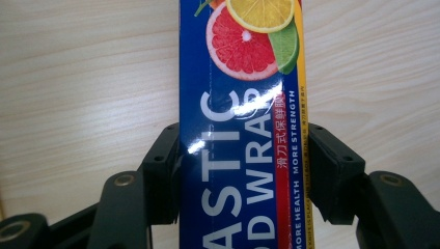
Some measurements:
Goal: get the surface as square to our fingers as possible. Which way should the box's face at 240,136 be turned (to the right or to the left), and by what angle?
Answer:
Turn it to the left by 2 deg
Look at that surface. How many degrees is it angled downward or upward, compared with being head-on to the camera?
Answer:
Upward by 4 deg
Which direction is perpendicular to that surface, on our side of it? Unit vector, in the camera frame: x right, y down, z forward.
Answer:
[0.04, -0.13, -0.99]
